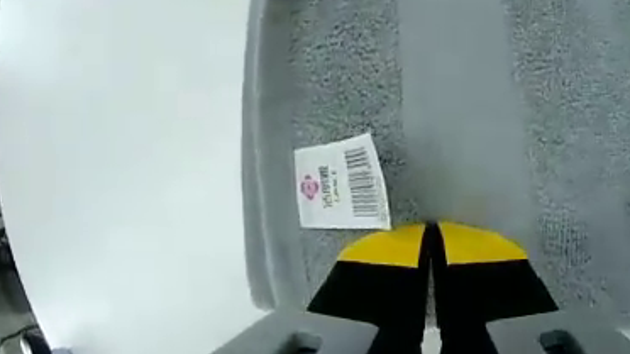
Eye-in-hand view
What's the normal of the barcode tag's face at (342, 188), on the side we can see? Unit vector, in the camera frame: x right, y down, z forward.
[-0.51, 0.05, -0.86]
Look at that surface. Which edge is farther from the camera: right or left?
Left.
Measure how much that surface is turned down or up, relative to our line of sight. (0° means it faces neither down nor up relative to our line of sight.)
5 degrees down.
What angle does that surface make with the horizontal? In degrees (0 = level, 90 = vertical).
6 degrees.
